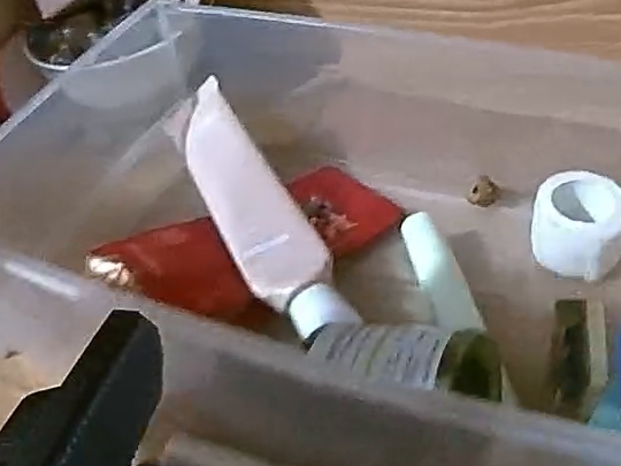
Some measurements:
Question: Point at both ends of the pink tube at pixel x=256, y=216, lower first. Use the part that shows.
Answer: x=330, y=339 and x=185, y=91

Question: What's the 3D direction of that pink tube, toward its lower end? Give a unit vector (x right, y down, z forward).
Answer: x=0.45, y=0.69, z=-0.56

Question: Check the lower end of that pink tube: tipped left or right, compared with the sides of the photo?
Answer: Right

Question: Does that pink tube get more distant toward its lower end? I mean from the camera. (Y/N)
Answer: N

